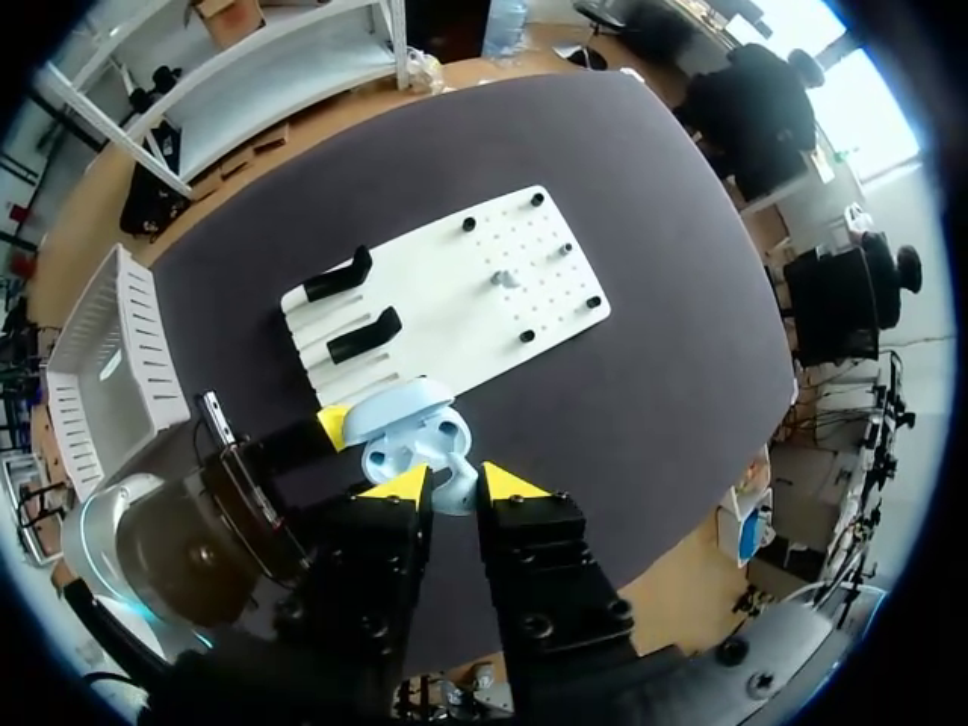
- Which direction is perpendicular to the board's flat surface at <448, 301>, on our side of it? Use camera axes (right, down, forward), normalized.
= x=0.15, y=-0.03, z=-0.99
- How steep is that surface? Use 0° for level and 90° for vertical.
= 0°.
